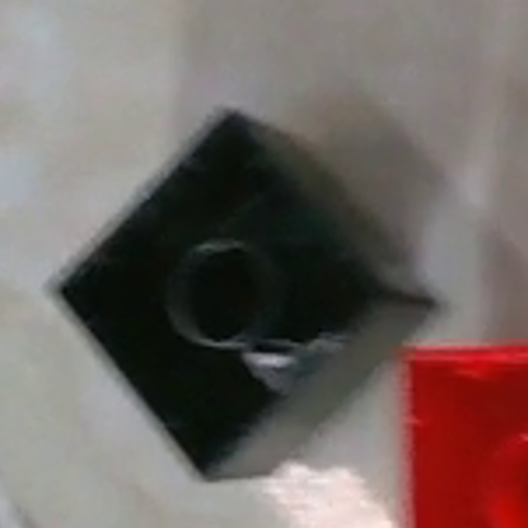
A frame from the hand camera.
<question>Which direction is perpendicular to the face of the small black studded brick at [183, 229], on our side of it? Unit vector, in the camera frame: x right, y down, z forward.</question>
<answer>(-0.41, 0.00, -0.91)</answer>
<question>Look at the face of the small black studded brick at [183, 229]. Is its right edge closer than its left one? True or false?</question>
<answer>True.</answer>
